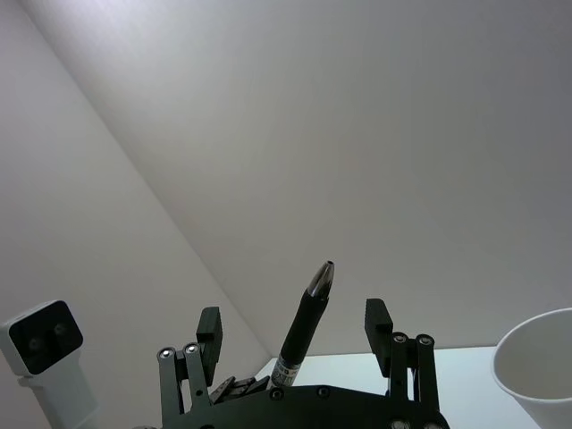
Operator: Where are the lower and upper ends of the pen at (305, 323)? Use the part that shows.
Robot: (278, 390) and (330, 261)
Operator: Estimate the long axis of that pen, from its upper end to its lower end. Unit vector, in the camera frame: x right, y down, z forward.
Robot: [-0.30, 0.90, 0.33]
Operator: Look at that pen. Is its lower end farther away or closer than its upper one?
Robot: farther away
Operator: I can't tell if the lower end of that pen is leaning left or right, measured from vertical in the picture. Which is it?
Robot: left
